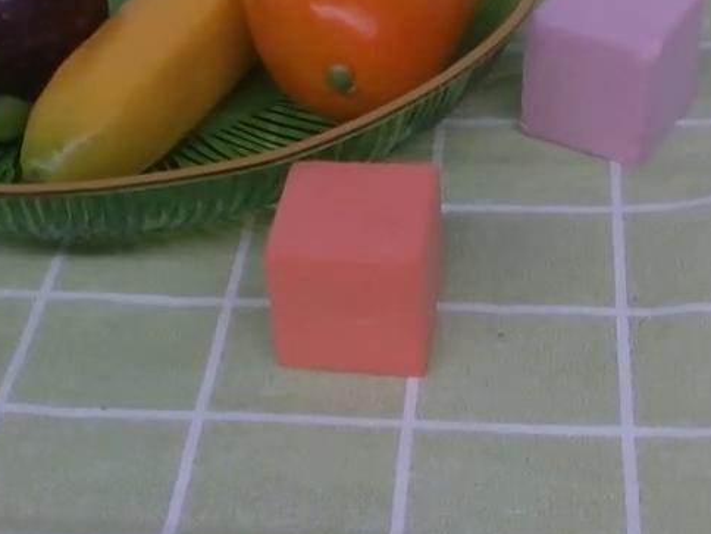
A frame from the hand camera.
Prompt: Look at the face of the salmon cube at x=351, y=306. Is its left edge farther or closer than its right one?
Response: Farther

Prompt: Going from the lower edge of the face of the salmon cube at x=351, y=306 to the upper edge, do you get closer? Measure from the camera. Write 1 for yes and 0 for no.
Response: 1

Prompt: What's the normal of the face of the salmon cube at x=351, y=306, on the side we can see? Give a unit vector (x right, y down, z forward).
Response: [-0.14, 0.64, -0.76]

